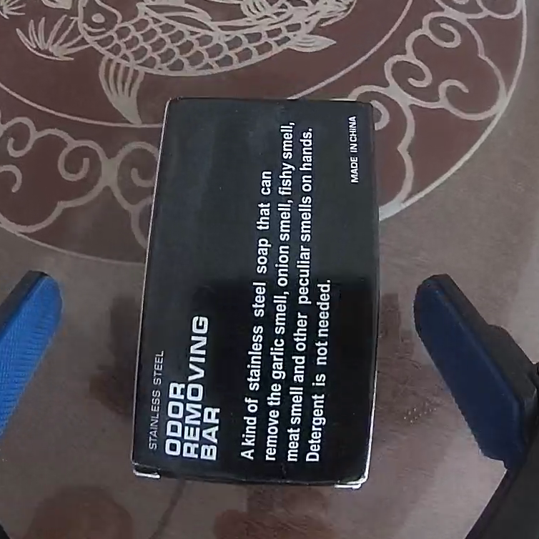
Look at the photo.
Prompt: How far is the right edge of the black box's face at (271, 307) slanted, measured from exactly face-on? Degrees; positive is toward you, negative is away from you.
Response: 0

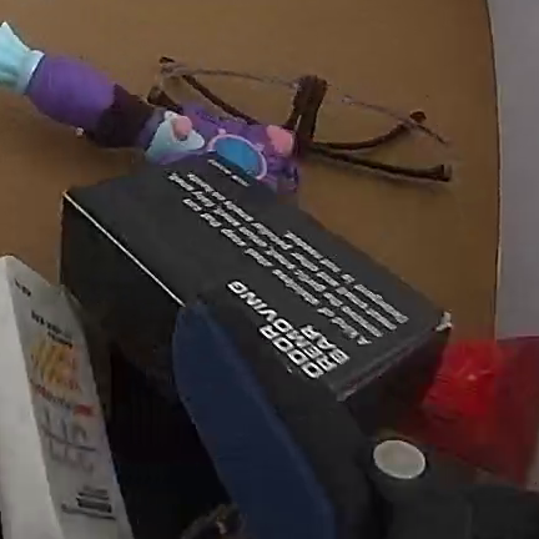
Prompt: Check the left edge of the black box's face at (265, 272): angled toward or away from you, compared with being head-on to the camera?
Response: Toward.

